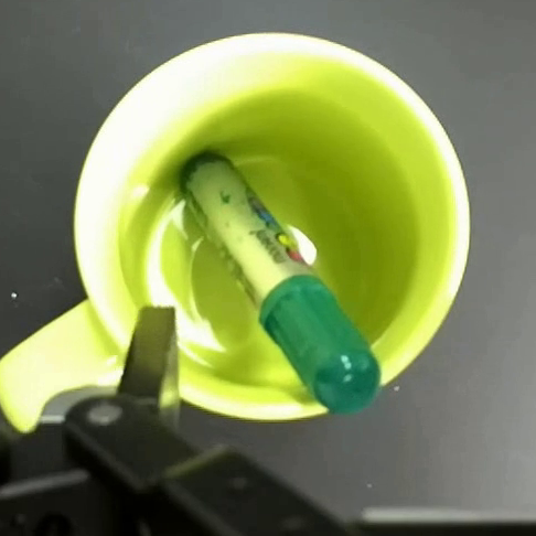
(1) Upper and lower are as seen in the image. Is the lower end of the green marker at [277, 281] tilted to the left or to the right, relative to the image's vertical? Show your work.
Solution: Ends: lower [361, 409]; upper [195, 156]
Result: right
